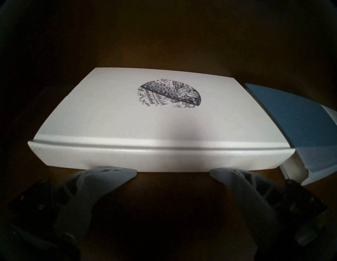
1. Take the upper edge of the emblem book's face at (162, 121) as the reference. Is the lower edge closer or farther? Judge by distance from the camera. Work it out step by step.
Normal (right, down, forward): [0.10, -0.69, -0.71]
Result: Closer.
